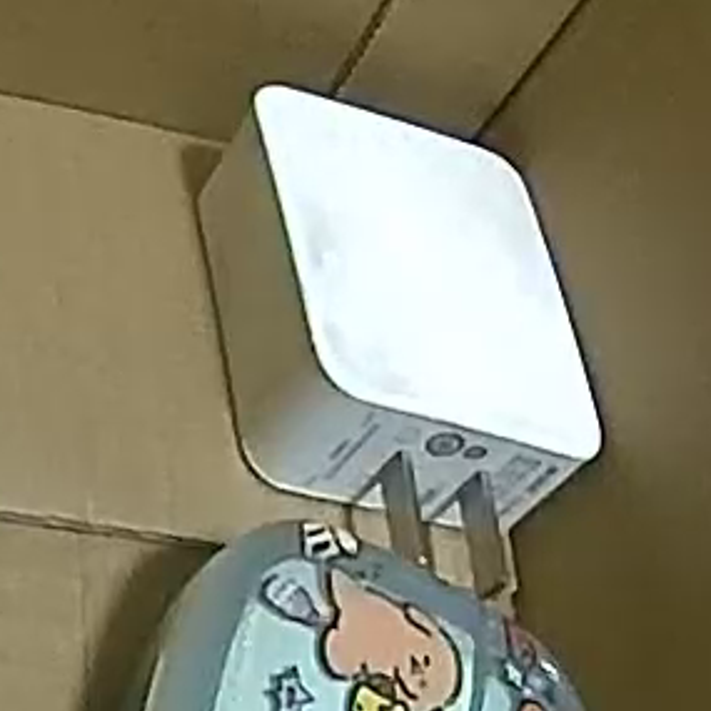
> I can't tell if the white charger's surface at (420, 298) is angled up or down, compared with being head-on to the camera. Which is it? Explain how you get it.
Normal (right, down, forward): [0.47, -0.53, -0.70]
Result: Up
